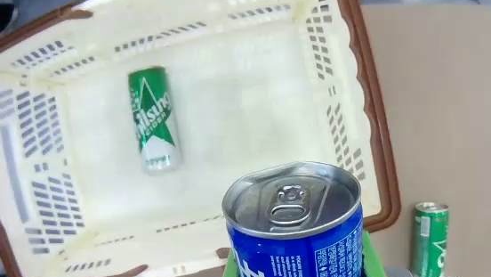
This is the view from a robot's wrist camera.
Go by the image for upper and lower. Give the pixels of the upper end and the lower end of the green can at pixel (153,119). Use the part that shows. (147,68) and (161,170)
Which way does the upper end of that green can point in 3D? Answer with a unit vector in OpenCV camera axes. [-0.16, -0.99, -0.02]
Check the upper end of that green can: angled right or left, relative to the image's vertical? left
